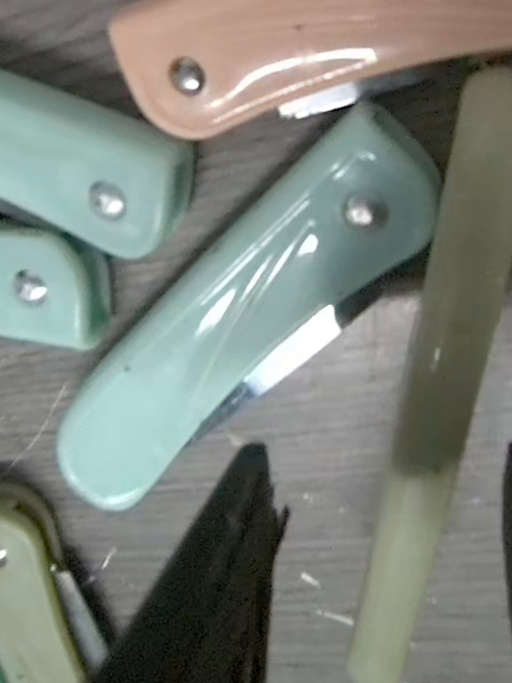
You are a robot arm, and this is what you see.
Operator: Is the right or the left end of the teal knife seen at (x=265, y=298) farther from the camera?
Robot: left
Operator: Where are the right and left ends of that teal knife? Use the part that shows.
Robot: (x=426, y=153) and (x=66, y=478)
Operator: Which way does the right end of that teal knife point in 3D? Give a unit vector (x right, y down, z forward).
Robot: [0.60, -0.47, -0.65]
